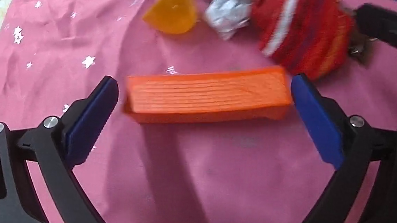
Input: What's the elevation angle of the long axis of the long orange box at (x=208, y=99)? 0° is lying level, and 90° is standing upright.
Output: 6 deg.
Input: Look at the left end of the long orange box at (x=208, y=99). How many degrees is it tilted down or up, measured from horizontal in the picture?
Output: Down by 2 deg.
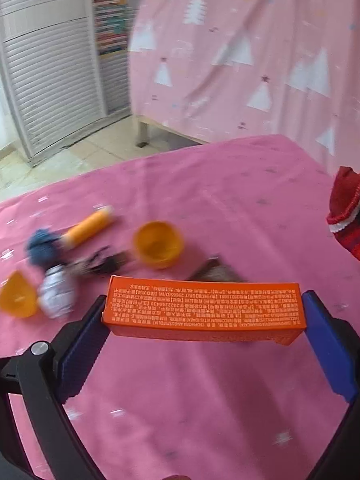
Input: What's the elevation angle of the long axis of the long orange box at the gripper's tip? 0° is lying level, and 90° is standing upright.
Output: 3 deg.
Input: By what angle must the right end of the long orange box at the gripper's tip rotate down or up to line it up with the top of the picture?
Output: Turn it up by 2 deg.
